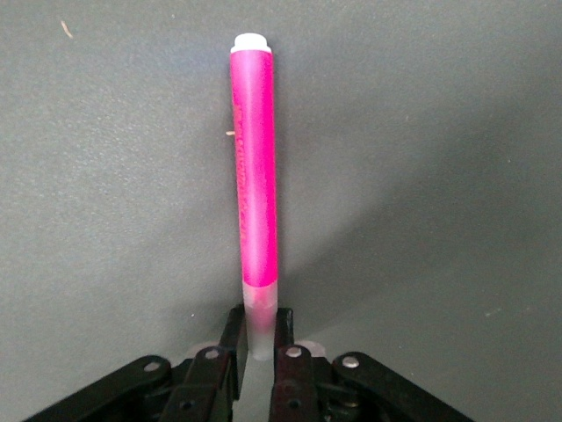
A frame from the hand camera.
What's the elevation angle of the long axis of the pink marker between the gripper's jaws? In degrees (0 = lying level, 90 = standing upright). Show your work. Ends: upper [250, 33]; lower [263, 360]
Axis, lower to upper (right, down, forward): [-0.02, -0.96, -0.27]
Up: [0.07, 0.22, -0.97]
Result: 3°
